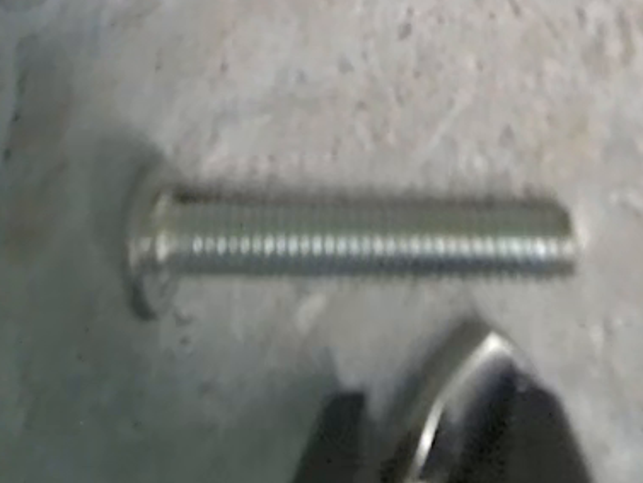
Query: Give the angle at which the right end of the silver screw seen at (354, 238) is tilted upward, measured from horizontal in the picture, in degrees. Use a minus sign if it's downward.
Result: -1
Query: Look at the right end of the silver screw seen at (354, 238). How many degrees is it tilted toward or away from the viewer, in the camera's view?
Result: Toward the viewer by 16 degrees.
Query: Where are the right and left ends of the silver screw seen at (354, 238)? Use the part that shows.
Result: (577, 242) and (126, 234)
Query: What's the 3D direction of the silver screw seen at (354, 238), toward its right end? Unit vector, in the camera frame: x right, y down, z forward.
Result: [0.96, 0.03, -0.29]
